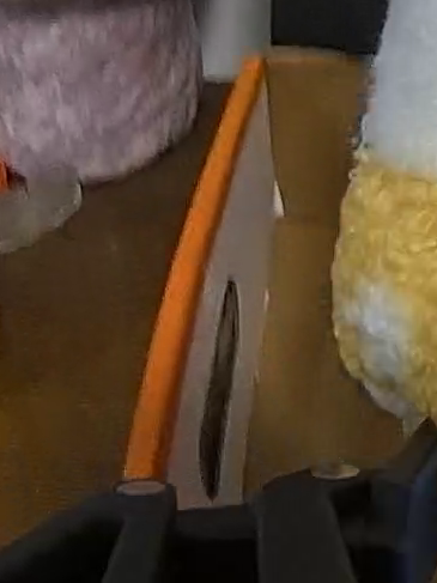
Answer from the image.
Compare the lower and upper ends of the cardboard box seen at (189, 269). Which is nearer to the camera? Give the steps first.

Ends: upper (255, 55); lower (139, 485)
Axis, lower to upper (right, down, forward): (0.17, -0.71, 0.69)
Result: the lower end

